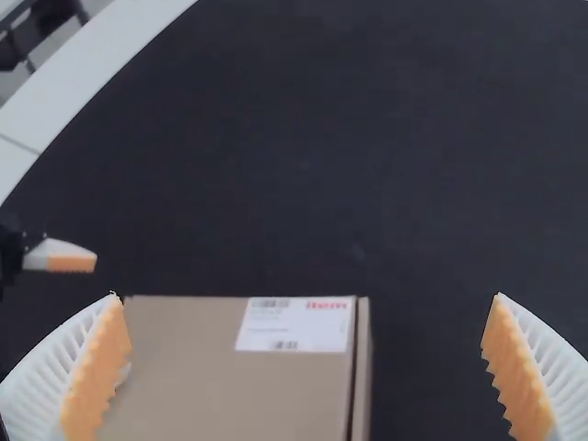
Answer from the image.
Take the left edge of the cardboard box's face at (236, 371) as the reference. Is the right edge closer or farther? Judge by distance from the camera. closer
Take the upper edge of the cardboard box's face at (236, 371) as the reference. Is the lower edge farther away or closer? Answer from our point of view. closer
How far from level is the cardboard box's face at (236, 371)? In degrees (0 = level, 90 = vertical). 4 degrees
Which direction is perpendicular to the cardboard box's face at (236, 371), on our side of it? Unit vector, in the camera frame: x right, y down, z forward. x=-0.21, y=-0.63, z=-0.75
